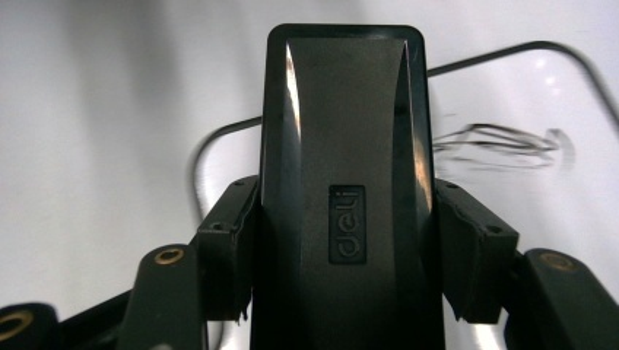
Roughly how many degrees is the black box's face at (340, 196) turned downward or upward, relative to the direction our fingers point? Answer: 31 degrees up
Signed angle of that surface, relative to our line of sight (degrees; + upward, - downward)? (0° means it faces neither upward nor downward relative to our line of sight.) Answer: 10
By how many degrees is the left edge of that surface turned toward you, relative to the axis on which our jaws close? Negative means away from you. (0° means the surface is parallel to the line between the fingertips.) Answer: -3
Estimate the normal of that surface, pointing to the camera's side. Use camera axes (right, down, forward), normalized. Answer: x=-0.04, y=-0.23, z=-0.97
